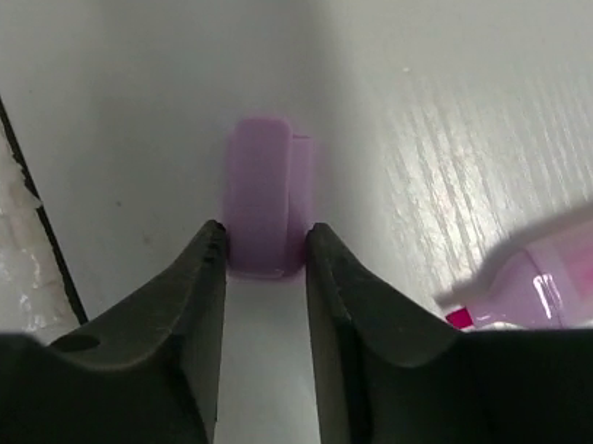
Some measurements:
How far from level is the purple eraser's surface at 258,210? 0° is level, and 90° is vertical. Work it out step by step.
Normal (right, down, forward): (-0.11, 0.06, -0.99)
Up: (-0.06, 0.22, -0.97)
Result: 10 deg
